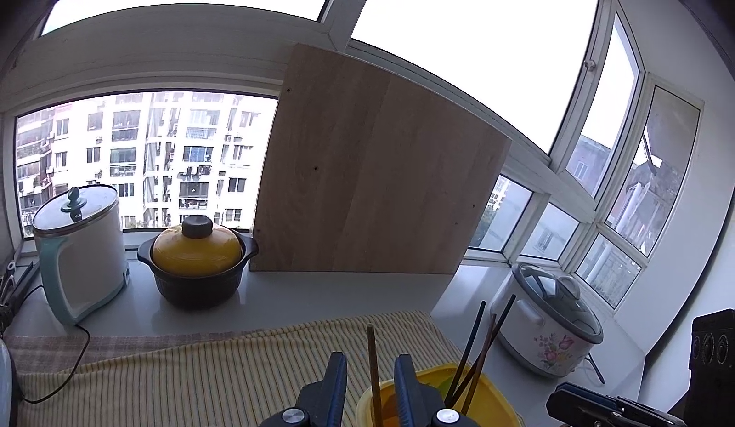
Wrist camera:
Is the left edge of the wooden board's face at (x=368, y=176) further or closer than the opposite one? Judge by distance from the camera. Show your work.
Normal (right, down, forward): (0.44, 0.37, -0.82)
Result: closer

